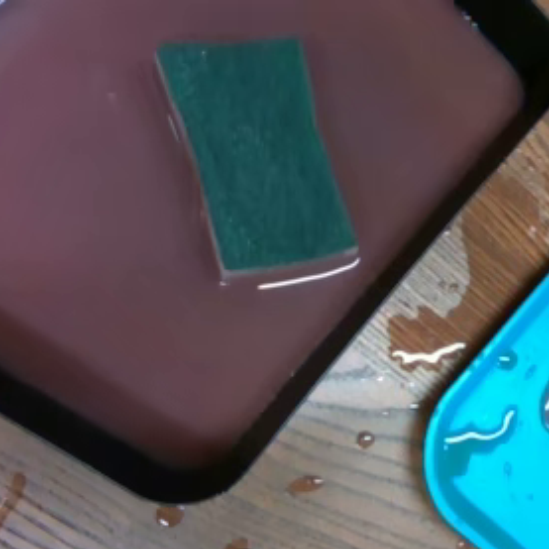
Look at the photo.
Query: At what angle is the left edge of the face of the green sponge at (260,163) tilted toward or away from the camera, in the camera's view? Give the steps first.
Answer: Normal (right, down, forward): x=0.03, y=-0.12, z=-0.99
Result: 2 degrees toward the camera
